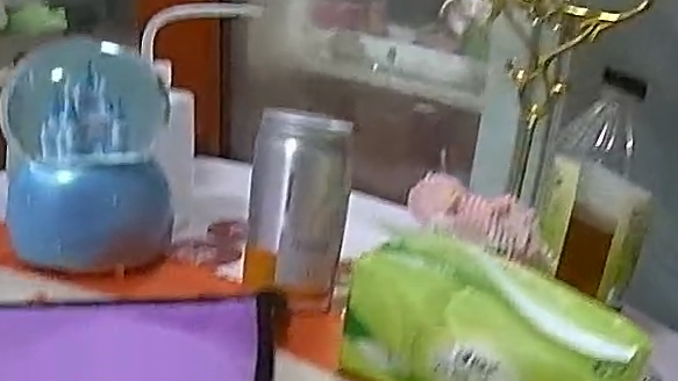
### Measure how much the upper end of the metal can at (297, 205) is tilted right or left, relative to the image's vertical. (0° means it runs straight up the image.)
5° right.

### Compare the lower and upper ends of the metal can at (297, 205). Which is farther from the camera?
Lower.

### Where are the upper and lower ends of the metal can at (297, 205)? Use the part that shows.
(305, 111) and (287, 300)

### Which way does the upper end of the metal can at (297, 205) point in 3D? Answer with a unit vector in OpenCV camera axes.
(0.15, -0.98, -0.11)

